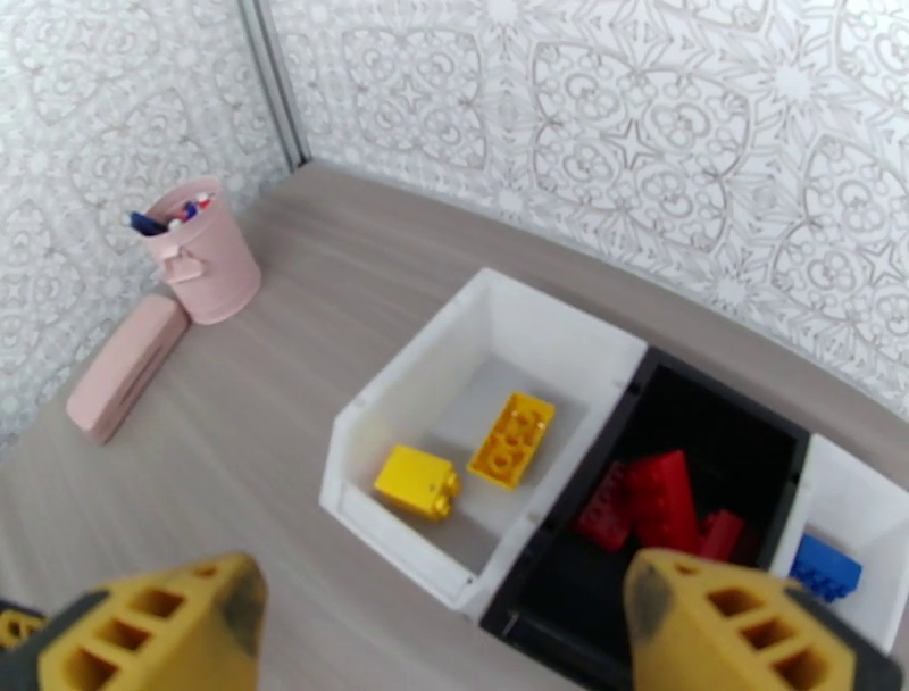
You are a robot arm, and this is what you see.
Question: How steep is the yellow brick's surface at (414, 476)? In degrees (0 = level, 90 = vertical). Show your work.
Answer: Normal (right, down, forward): (-0.10, -0.56, -0.82)
Up: (-0.10, -0.62, -0.78)
Result: 4 degrees

